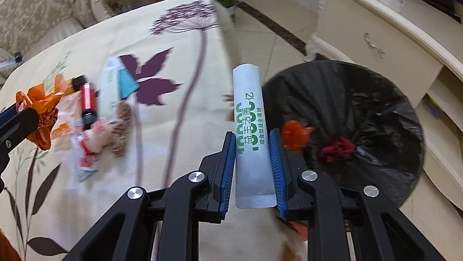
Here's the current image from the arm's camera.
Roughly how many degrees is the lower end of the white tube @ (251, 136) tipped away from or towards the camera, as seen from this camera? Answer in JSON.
{"direction": "towards", "degrees": 25}

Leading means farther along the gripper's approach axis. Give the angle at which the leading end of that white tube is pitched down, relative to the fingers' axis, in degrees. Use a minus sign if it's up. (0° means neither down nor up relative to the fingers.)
-39

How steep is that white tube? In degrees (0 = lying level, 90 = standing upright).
6°

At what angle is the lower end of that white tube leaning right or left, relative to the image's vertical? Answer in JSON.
{"direction": "right", "degrees": 4}

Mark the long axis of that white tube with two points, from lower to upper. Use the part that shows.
(256, 208) and (246, 64)

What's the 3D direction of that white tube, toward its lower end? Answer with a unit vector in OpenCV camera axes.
[0.01, 0.91, -0.40]

